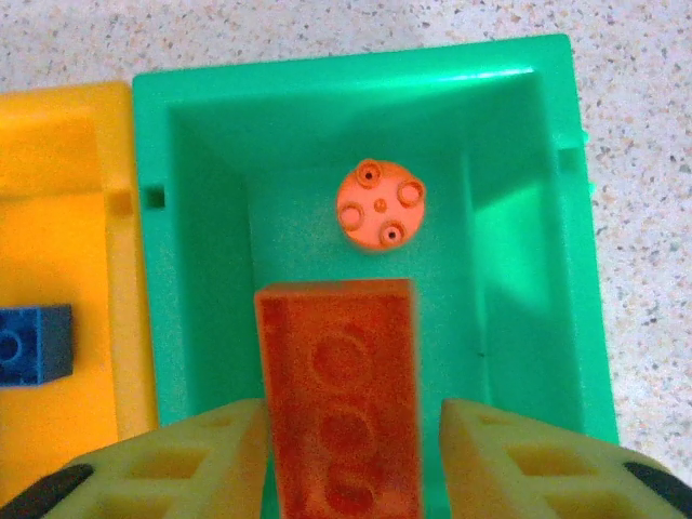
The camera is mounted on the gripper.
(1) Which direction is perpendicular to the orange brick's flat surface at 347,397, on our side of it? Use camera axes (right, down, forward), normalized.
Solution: x=-0.03, y=0.15, z=-0.99
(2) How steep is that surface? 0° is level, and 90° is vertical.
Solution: 12 deg.
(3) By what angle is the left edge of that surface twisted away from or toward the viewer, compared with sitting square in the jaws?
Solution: 1 deg away from the viewer.
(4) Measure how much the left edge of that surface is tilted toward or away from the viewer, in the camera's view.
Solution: 2 deg away from the viewer.
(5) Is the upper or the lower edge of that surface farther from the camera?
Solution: The lower edge.
